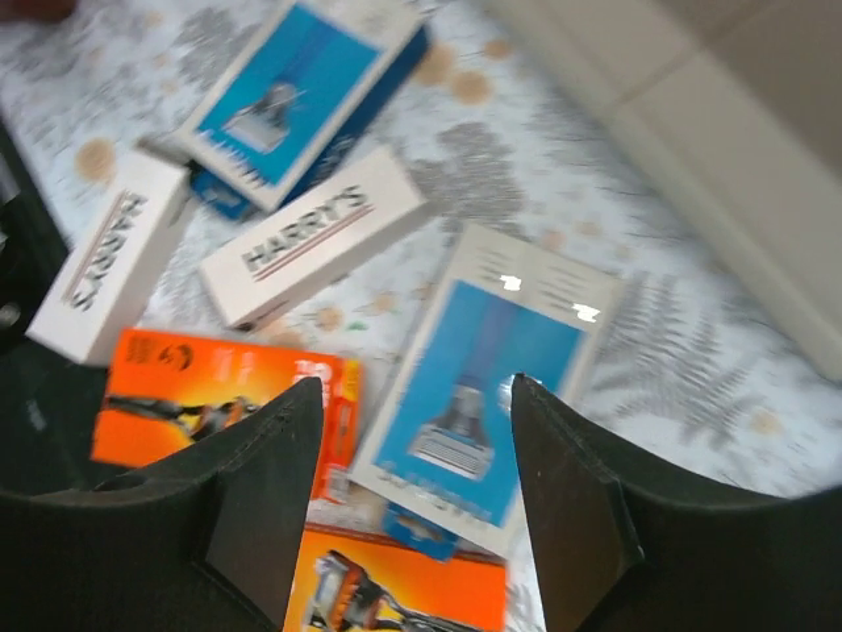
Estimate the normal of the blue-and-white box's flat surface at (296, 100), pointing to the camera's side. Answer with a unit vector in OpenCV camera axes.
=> (-0.17, -0.18, -0.97)
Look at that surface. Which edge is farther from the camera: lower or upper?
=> Upper.
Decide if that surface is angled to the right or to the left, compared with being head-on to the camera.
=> Left.
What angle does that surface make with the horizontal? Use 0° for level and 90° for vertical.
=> 1 degree.
